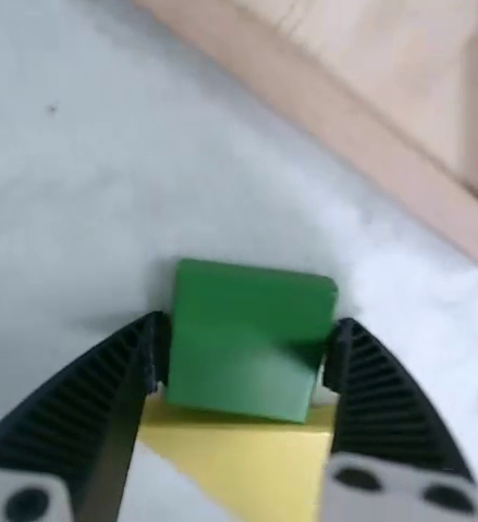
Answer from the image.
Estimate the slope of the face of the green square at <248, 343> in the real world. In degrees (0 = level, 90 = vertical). 2 degrees
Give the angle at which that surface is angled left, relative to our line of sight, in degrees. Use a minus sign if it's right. -4
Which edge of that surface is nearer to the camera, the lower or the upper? the upper edge
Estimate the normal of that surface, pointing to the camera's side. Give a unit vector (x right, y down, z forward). [0.04, 0.34, -0.94]
